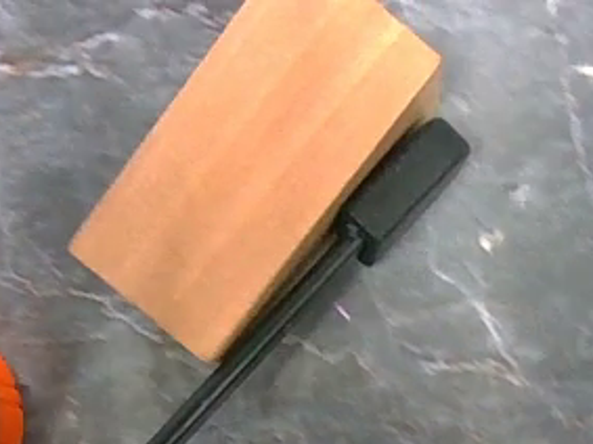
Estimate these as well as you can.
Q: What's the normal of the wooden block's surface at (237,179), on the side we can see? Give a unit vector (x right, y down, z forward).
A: x=-0.15, y=-0.12, z=-0.98
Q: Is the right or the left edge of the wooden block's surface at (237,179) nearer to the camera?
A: the right edge
